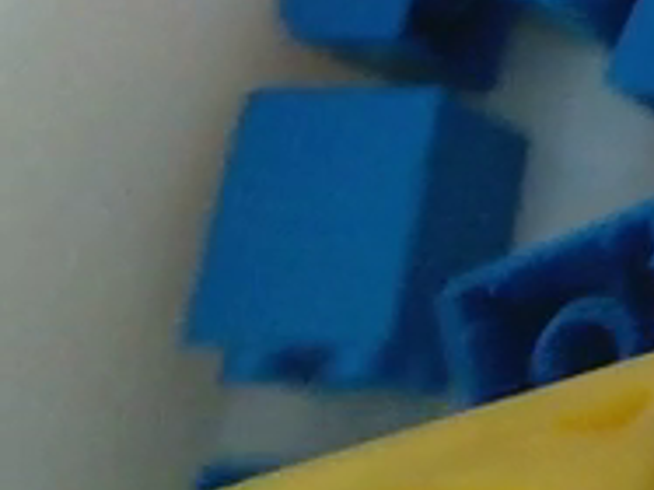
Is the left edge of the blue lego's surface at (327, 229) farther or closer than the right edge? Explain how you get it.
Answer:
Normal (right, down, forward): x=-0.51, y=-0.19, z=-0.84
Result: farther
